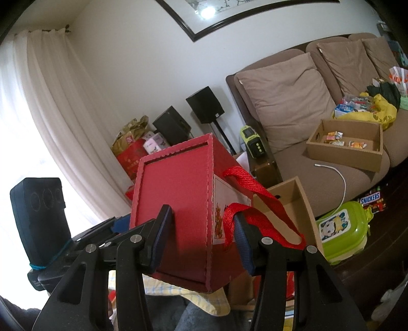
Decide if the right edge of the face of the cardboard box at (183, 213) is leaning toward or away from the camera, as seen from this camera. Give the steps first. Normal (right, down, forward): [-0.54, -0.39, -0.75]
Result: toward
